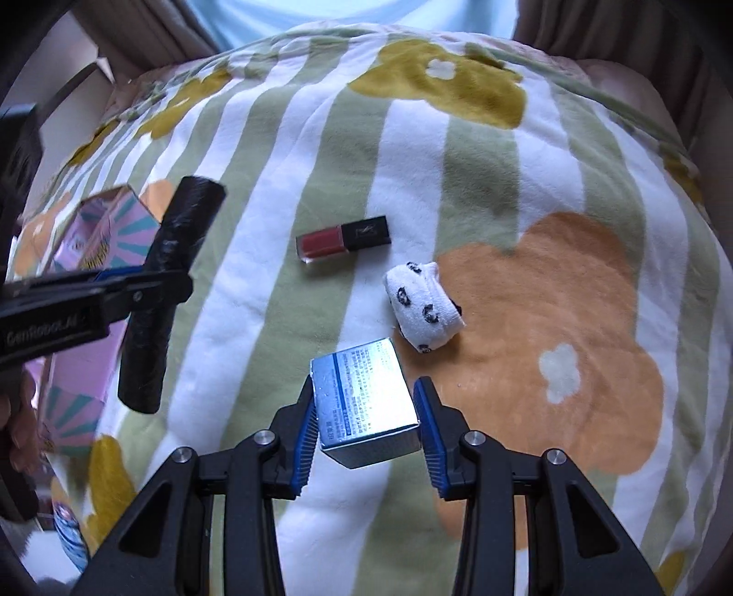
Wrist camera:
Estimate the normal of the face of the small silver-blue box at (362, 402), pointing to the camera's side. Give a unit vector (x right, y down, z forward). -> (-0.15, -0.68, -0.72)
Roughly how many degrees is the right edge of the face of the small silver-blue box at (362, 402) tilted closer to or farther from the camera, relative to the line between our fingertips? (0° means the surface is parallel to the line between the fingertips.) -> 9 degrees closer to the camera.
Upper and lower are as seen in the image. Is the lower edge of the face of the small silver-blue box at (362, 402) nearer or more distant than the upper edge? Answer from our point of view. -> Nearer.
